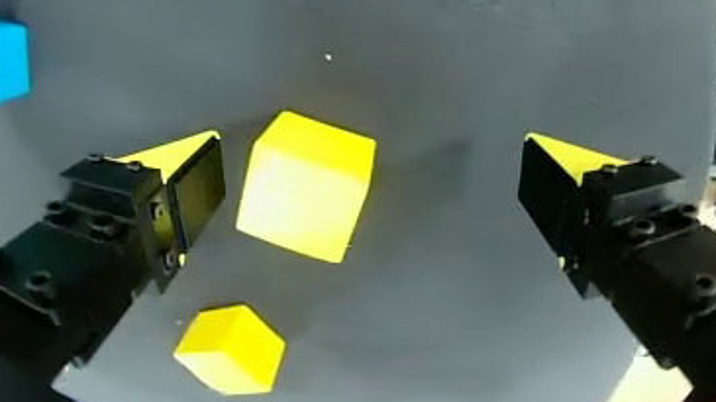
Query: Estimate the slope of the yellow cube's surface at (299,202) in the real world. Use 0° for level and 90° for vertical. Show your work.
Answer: Normal (right, down, forward): [-0.06, 0.50, -0.87]
Up: [-0.08, 0.51, -0.85]
Result: 2°
